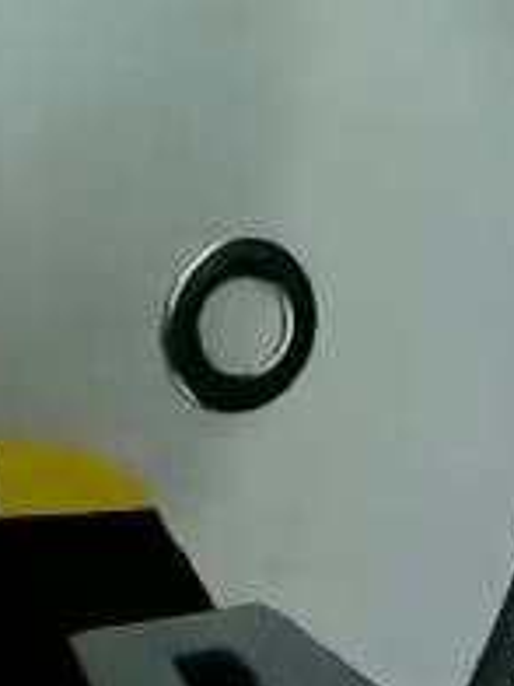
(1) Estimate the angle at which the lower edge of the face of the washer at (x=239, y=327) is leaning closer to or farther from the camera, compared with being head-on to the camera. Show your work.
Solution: Normal (right, down, forward): x=0.44, y=0.07, z=-0.90
Result: farther by 3°
